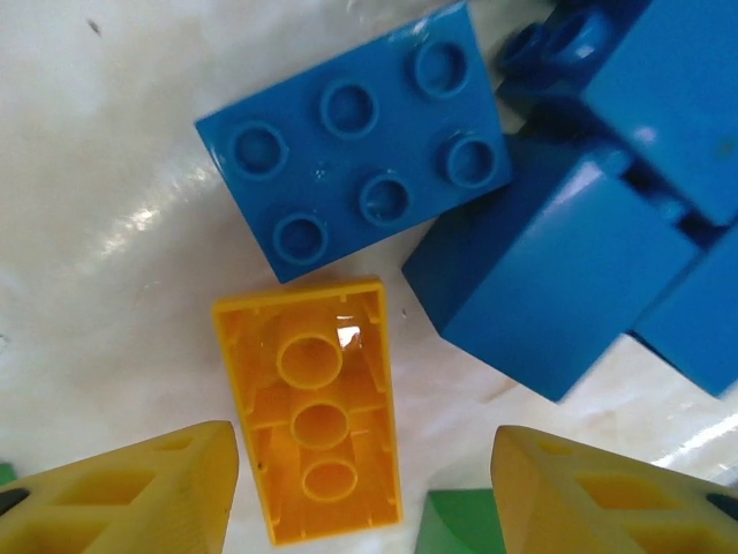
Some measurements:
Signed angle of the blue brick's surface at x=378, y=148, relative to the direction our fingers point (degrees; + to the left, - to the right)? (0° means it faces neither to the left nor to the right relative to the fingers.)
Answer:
-6
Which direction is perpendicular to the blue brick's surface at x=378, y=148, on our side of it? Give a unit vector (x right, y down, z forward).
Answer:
[0.11, 0.38, -0.92]
